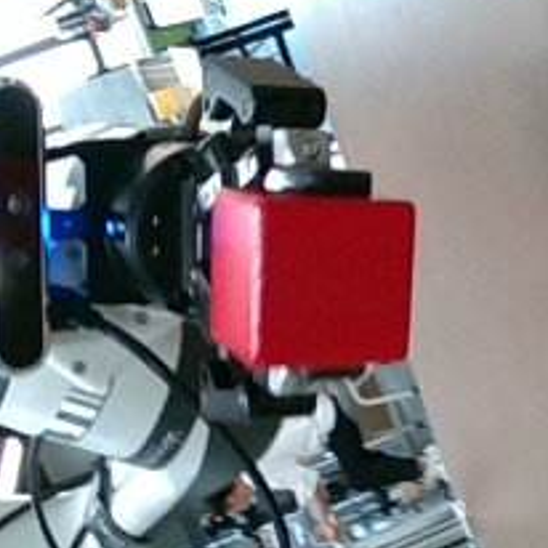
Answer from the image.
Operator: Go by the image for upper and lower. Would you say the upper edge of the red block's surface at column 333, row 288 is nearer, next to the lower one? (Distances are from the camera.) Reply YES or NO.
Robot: YES
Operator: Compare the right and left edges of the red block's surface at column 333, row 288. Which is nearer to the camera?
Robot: left
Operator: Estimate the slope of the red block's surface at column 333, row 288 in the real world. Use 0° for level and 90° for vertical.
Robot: 87°
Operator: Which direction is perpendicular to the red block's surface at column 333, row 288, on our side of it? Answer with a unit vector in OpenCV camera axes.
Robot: (0.23, 0.19, -0.96)
